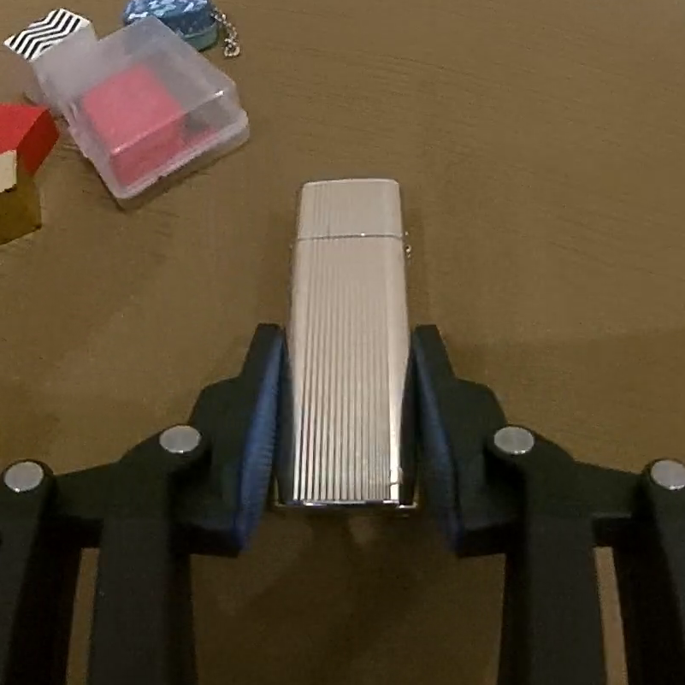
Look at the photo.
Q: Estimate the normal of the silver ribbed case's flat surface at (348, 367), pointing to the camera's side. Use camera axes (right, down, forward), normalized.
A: [-0.04, -0.43, -0.90]
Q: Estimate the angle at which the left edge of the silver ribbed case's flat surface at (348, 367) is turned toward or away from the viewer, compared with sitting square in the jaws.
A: 2° away
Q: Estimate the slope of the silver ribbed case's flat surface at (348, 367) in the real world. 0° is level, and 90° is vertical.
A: 3°
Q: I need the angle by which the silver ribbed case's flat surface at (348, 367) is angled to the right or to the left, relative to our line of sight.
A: 2° left
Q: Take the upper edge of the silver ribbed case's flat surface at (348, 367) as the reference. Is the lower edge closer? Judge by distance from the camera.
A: yep
